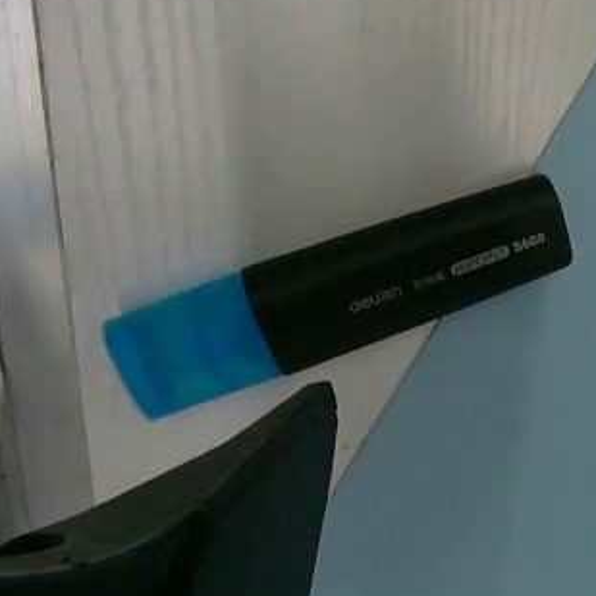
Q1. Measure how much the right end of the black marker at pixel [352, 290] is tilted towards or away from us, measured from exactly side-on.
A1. 0°.

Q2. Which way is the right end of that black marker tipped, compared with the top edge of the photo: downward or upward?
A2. Upward.

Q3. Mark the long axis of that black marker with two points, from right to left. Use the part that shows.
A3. [562, 211] and [119, 377]

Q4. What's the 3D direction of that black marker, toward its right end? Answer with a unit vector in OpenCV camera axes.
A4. [0.93, -0.35, -0.07]

